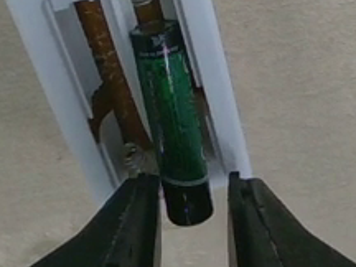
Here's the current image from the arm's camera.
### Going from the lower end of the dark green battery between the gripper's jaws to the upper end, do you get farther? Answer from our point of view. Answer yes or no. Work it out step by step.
Ends: upper (155,20); lower (192,225)
Axis, lower to upper (right, down, forward): (-0.15, -0.86, -0.49)
Result: no

